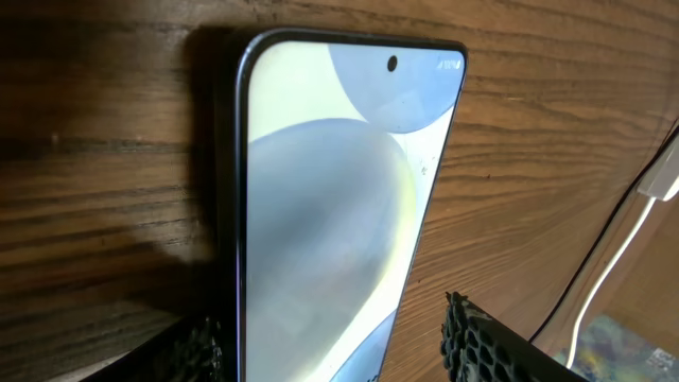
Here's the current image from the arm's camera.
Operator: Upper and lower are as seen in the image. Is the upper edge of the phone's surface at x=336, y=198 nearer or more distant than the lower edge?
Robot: Nearer
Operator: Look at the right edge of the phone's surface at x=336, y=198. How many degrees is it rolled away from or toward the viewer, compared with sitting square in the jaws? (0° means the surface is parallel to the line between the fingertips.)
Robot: 38 deg away from the viewer
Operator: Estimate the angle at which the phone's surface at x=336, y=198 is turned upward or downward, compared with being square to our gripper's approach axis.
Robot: 5 deg downward
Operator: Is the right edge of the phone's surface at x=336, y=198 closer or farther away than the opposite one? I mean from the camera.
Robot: Farther away
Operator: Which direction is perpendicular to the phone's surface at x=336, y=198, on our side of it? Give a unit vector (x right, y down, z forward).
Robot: (0.62, 0.41, -0.67)
